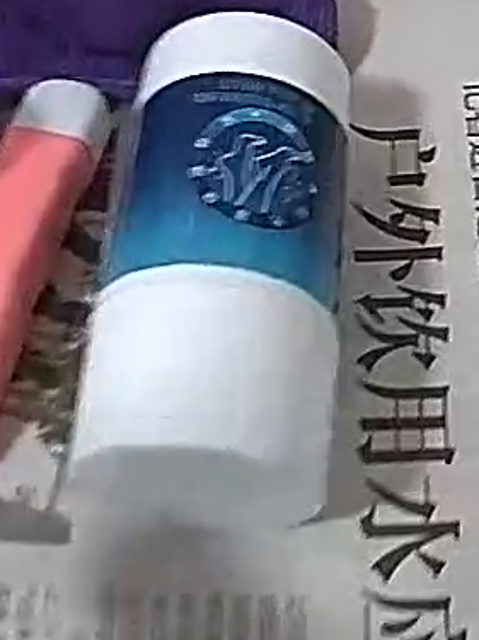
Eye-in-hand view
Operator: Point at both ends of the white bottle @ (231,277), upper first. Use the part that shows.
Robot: (267,15) and (195,538)
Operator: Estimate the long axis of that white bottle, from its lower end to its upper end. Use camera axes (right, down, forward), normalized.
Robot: x=0.12, y=-0.90, z=0.43
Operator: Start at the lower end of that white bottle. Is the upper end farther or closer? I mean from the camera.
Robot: Farther
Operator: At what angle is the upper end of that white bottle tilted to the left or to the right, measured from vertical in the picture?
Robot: 8 degrees right
